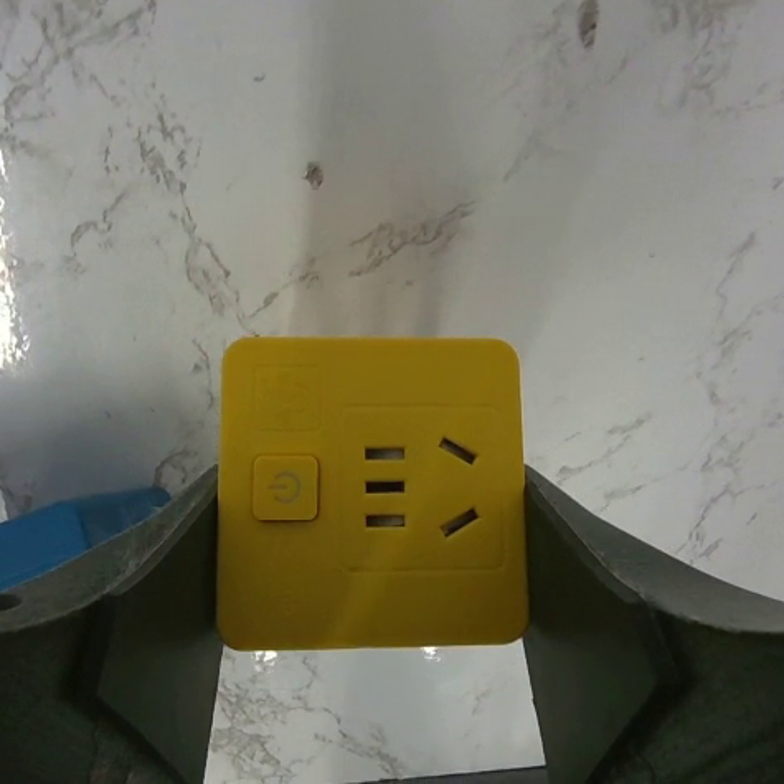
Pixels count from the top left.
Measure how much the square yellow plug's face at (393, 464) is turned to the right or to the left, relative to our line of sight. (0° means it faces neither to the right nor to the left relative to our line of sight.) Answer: 5 degrees right
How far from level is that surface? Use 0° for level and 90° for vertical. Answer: 39 degrees
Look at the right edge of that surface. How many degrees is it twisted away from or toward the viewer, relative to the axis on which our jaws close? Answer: 4 degrees away
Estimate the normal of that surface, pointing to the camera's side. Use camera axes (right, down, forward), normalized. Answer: [0.08, -0.12, -0.99]
